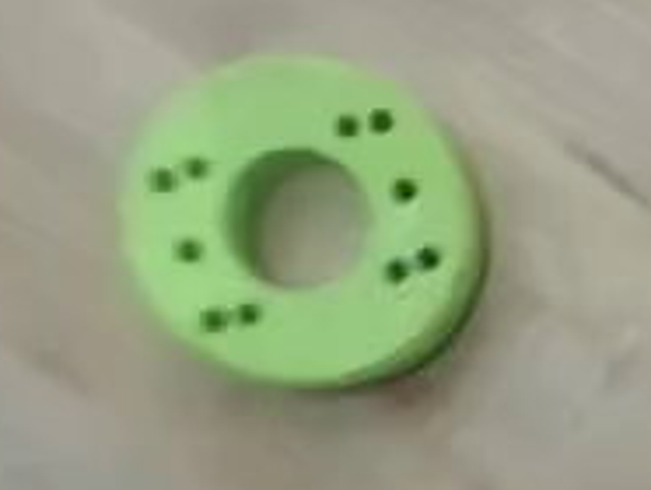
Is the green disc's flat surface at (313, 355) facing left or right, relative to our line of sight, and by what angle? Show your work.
Normal (right, down, forward): x=-0.27, y=-0.17, z=-0.95
Result: Left by 16 deg
